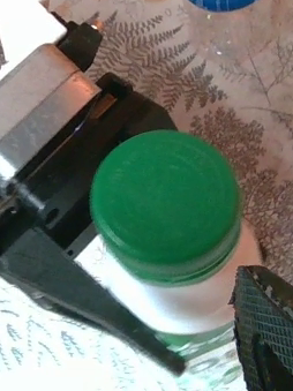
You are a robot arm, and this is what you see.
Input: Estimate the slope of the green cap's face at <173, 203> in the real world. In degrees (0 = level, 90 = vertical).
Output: 8 degrees
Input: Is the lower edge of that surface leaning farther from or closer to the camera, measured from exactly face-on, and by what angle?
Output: closer to the camera by 18 degrees
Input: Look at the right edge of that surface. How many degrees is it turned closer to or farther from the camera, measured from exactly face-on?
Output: closer to the camera by 3 degrees
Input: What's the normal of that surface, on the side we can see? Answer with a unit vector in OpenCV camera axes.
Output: (-0.10, -0.32, -0.94)
